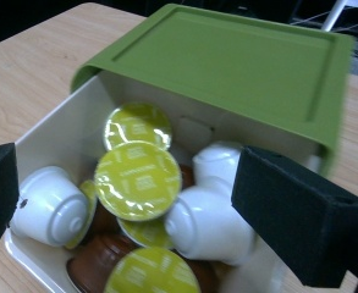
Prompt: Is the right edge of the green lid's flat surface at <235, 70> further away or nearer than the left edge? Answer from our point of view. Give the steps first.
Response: Normal (right, down, forward): [0.15, -0.70, -0.70]
Result: Further away

